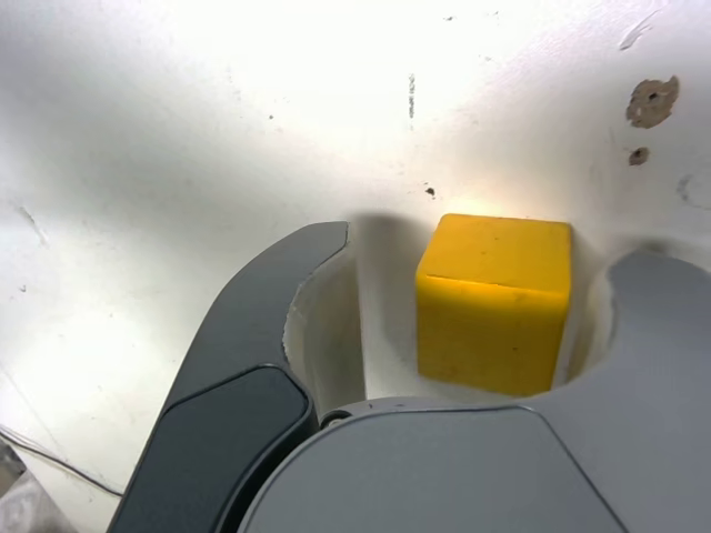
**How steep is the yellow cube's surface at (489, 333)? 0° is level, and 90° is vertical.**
7°.

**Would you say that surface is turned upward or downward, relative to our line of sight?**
Downward.

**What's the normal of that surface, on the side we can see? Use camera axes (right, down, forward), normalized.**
[-0.38, 0.41, -0.83]

